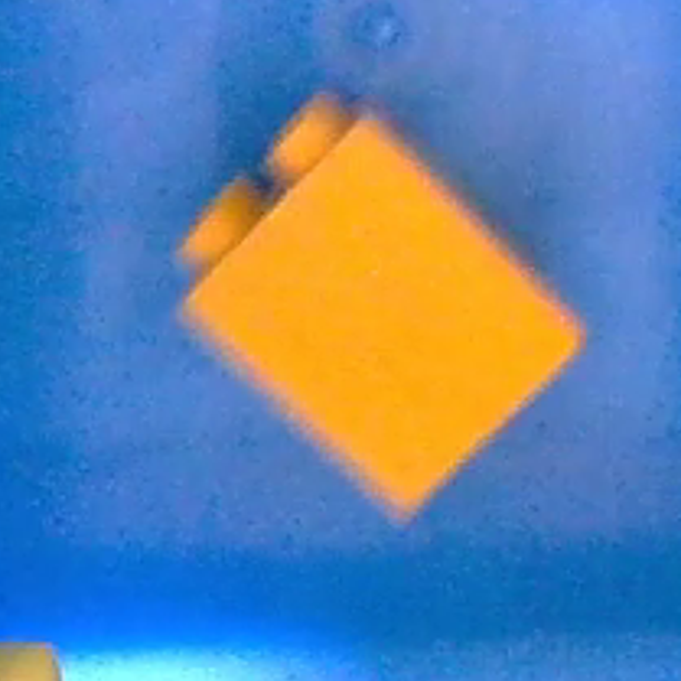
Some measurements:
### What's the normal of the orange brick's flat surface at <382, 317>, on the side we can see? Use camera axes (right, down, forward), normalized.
x=0.04, y=0.25, z=-0.97

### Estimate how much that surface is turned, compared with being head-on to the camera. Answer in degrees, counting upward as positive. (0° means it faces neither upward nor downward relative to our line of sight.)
-14

